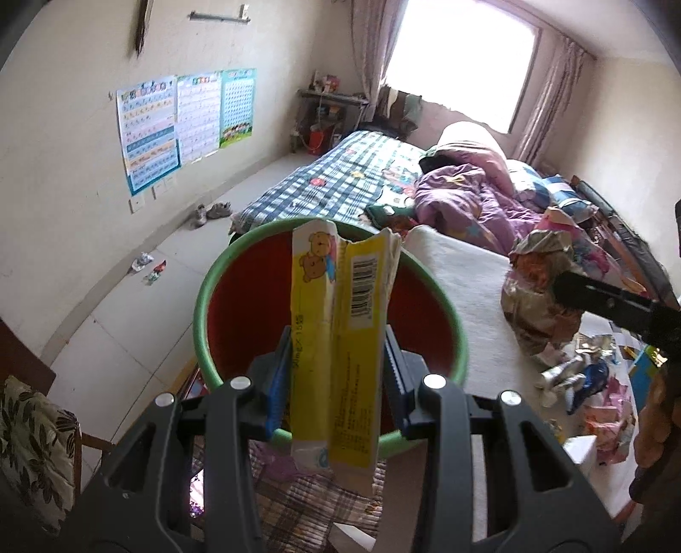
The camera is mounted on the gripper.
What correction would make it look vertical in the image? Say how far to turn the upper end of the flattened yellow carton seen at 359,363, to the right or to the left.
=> Turn it to the left by 4 degrees
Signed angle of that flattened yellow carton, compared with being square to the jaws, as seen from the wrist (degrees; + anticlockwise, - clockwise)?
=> -5
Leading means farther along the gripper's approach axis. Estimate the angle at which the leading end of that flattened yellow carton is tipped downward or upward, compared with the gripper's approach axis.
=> Upward by 57 degrees
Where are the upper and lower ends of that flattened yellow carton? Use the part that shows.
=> 365,228 and 347,495
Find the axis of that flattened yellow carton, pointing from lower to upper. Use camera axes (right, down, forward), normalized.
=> [0.07, -0.96, 0.27]
